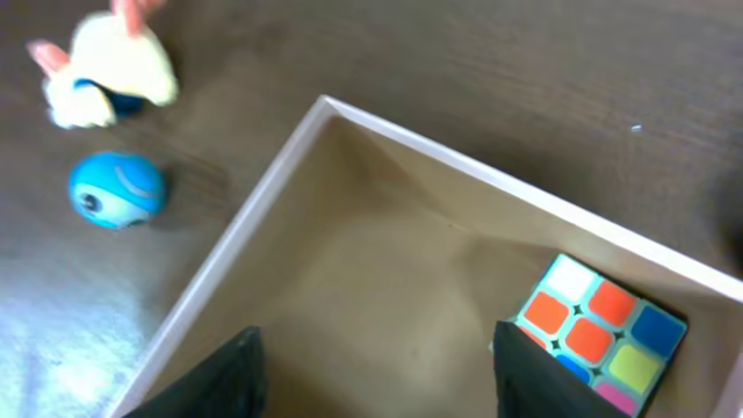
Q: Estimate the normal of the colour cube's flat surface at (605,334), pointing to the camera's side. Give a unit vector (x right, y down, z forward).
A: (-0.24, -0.33, -0.91)
